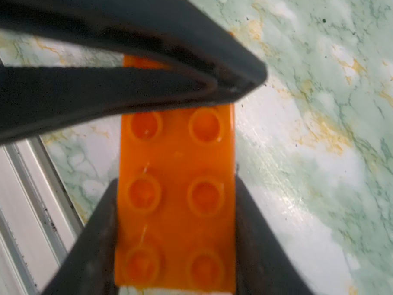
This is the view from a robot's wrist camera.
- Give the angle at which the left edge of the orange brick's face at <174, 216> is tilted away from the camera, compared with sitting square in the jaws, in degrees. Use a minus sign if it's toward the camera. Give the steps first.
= Normal (right, down, forward): (0.00, 0.16, -0.99)
Line between the fingertips: (1.00, -0.01, 0.10)
Result: 5
